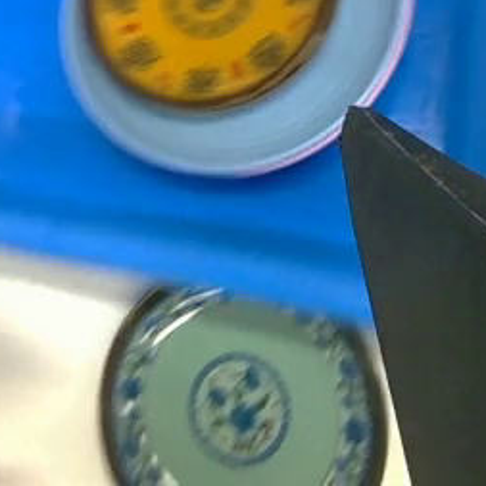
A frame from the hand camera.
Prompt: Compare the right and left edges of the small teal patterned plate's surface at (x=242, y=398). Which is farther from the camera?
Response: The left edge

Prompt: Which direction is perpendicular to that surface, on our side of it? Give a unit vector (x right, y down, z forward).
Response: (-0.24, -0.08, -0.97)

